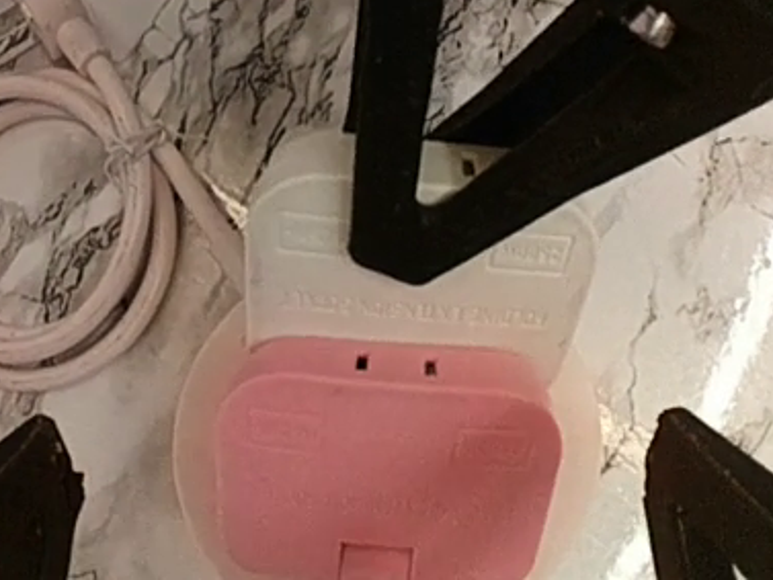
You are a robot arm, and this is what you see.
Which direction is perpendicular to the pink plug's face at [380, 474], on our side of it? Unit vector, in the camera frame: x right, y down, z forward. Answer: x=-0.03, y=0.38, z=-0.92
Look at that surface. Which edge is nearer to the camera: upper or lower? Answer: Upper
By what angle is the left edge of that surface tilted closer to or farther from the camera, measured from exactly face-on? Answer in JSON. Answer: {"direction": "farther", "degrees": 3}
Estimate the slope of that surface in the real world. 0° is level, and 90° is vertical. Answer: 28°
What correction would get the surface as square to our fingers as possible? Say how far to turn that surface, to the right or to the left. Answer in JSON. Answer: {"turn": "right", "degrees": 4}
